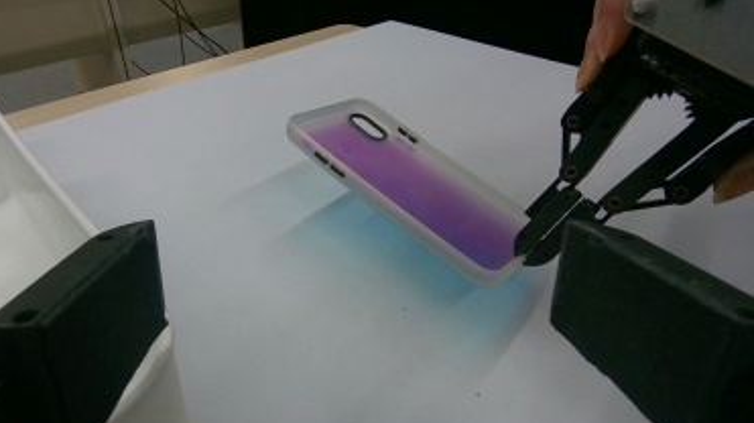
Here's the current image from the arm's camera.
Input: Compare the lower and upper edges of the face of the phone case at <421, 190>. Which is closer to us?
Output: Lower.
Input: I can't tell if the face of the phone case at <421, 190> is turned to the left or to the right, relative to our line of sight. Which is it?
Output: Right.
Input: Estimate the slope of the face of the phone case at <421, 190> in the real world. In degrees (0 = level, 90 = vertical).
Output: 17 degrees.
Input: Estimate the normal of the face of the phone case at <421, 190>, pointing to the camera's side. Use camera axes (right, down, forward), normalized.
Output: [0.37, -0.77, -0.52]
